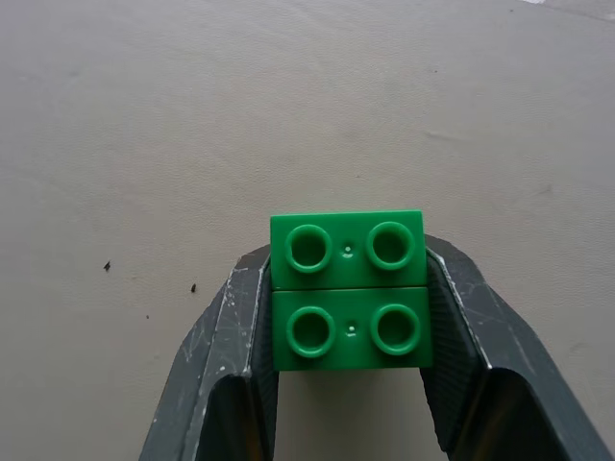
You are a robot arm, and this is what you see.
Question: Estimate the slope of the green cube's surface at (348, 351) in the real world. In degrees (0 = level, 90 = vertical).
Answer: 2 deg.

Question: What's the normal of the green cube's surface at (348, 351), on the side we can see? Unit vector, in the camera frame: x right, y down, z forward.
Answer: x=-0.04, y=-0.19, z=-0.98

